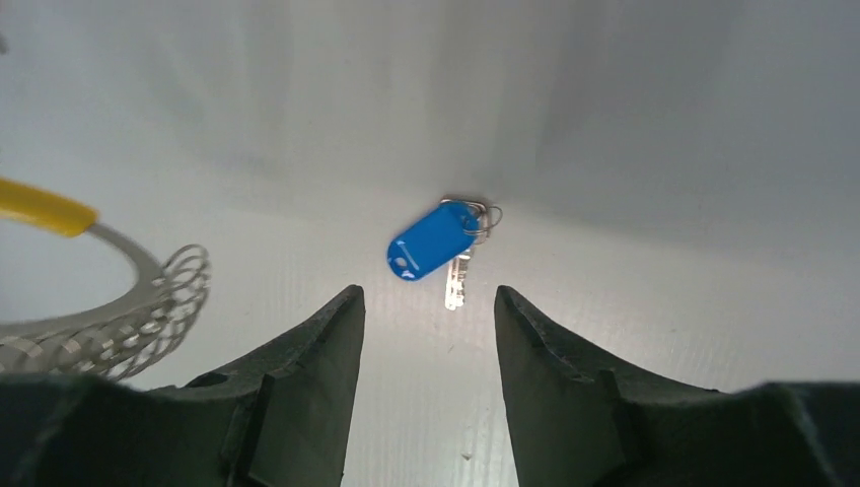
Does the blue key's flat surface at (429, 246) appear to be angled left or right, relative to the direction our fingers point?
Left.
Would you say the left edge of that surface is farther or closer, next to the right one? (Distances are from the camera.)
Farther.
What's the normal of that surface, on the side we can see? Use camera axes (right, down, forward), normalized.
[-0.37, 0.27, -0.89]
